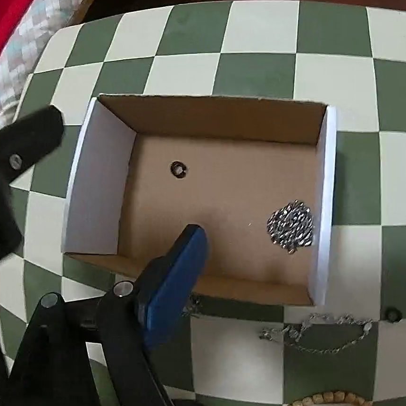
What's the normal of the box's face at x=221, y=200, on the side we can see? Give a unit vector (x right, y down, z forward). [-0.30, -0.12, -0.94]
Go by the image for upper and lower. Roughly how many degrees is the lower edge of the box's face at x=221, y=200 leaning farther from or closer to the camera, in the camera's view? closer by 8 deg
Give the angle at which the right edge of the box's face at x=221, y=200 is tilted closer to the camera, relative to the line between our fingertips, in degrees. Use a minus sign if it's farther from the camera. -2
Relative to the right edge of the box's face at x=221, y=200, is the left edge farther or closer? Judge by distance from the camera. farther
